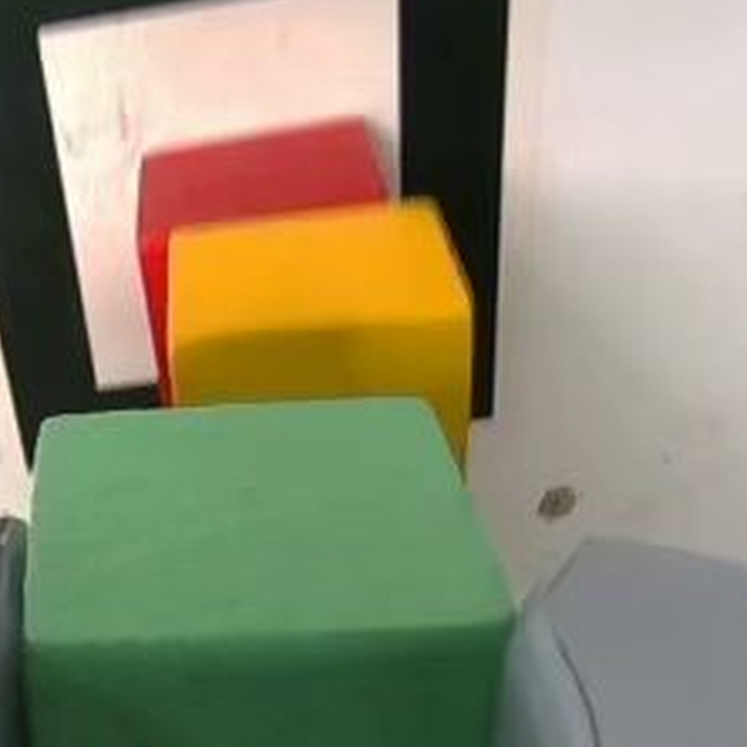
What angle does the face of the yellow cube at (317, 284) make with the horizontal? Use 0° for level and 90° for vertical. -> 89 degrees
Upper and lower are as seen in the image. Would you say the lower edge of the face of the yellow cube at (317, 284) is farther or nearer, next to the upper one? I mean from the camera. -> nearer
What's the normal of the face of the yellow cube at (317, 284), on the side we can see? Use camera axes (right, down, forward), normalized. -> (0.01, -0.87, -0.49)
